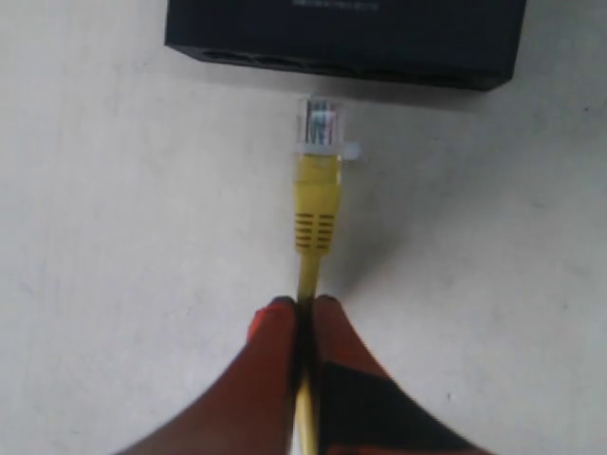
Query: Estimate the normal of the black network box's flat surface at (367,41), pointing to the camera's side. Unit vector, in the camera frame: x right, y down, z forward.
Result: [-0.18, 0.20, -0.96]
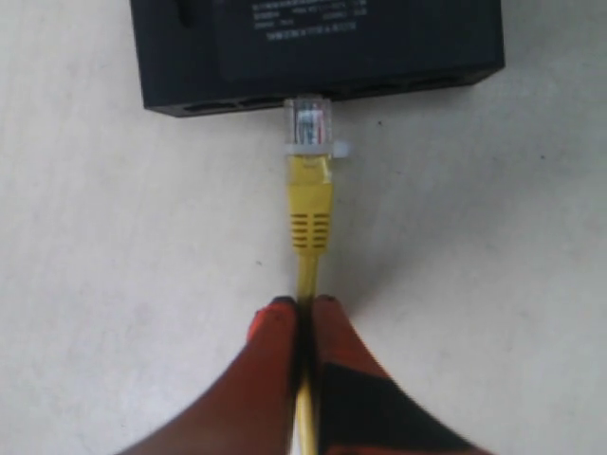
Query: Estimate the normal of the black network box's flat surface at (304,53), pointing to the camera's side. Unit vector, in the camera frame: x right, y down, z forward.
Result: [-0.10, 0.18, -0.98]
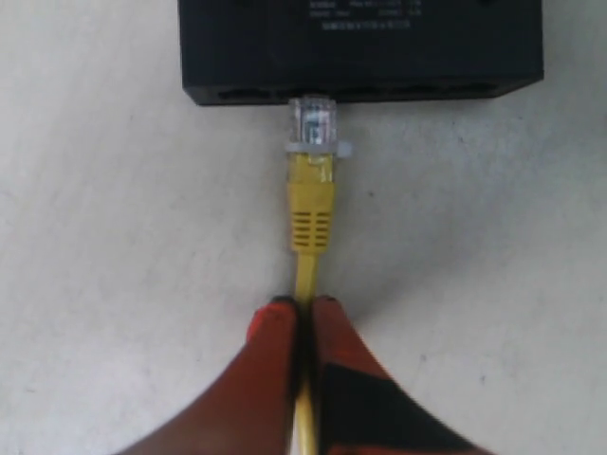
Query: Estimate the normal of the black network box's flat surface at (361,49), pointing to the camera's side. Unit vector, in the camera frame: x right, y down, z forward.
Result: [0.03, 0.09, -0.99]
